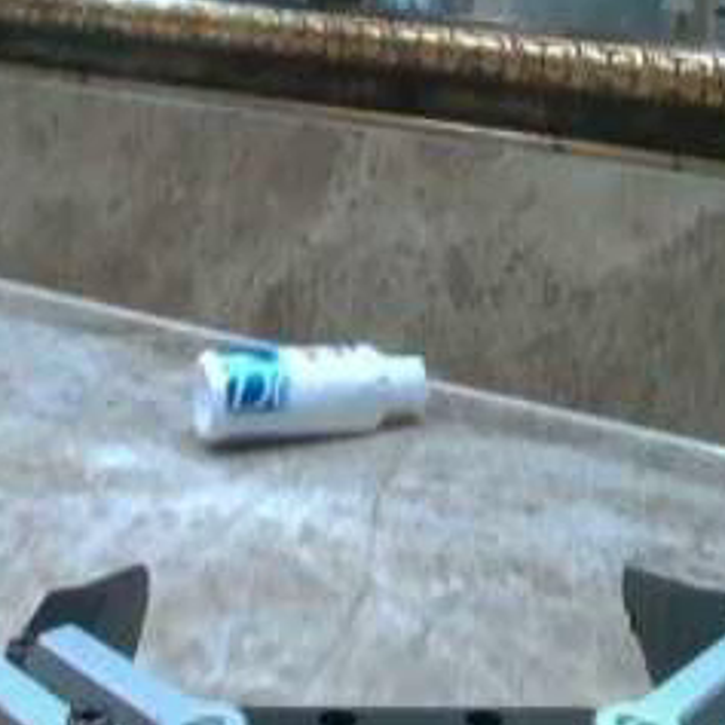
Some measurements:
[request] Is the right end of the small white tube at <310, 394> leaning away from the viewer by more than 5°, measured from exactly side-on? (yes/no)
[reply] yes
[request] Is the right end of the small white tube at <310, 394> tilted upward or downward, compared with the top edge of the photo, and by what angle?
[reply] 3° up
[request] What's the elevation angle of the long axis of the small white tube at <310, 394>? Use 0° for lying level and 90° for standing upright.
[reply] 48°
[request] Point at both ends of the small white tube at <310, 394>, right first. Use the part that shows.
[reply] <427, 389> and <193, 399>
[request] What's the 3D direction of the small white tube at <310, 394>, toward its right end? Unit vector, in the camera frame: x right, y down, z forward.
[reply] (0.88, -0.02, 0.48)
